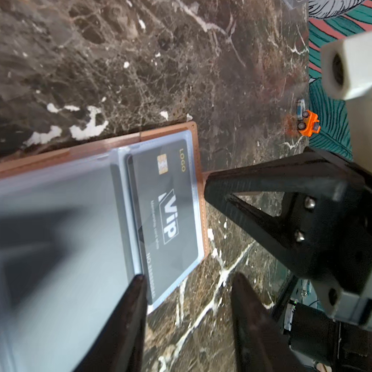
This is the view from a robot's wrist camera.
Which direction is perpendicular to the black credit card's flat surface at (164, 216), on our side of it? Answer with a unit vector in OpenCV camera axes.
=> (0.79, 0.08, -0.61)
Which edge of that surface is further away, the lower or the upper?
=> lower
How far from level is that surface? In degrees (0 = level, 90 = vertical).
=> 1°
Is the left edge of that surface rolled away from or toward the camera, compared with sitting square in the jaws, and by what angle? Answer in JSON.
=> {"direction": "toward", "degrees": 52}
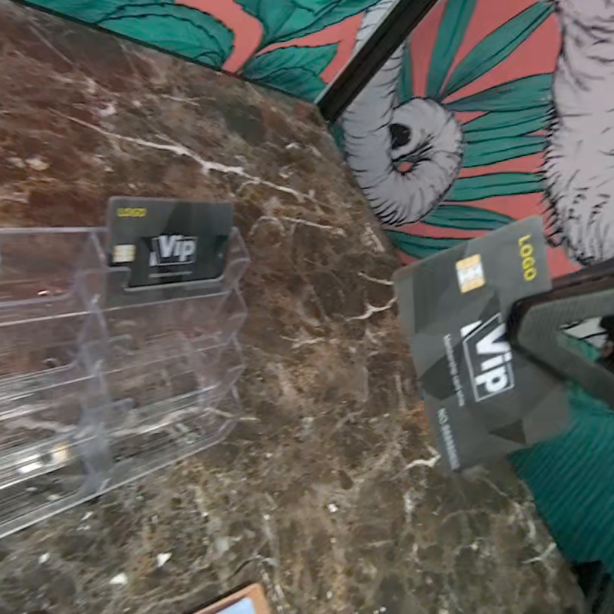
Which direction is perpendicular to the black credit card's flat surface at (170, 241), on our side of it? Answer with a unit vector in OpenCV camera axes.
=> (0.76, 0.35, -0.55)
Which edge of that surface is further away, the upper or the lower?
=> lower
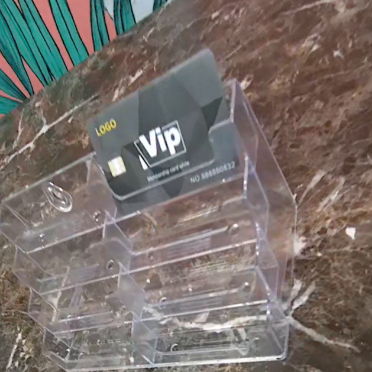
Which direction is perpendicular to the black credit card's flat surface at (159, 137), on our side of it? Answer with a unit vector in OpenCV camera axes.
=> (-0.40, 0.25, -0.88)
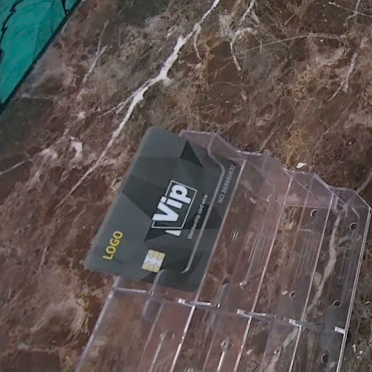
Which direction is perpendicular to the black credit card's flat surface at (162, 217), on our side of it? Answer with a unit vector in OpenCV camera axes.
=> (0.27, -0.23, -0.93)
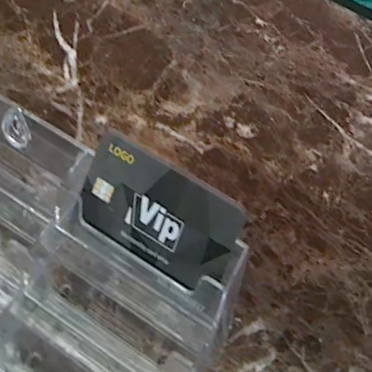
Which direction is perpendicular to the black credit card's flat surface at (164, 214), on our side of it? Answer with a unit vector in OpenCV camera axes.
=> (-0.36, 0.26, -0.90)
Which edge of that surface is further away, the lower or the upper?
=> lower
